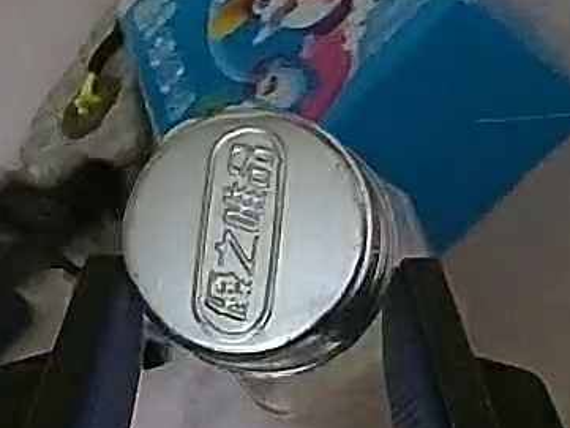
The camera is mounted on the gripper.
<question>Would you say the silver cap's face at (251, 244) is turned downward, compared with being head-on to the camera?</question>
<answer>nope</answer>
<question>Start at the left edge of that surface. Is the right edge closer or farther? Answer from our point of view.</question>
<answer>closer</answer>
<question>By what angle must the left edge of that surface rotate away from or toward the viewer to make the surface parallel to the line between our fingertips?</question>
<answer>turn it 10° toward the viewer</answer>
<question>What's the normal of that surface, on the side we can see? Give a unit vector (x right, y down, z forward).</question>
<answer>[-0.15, -0.29, -0.95]</answer>
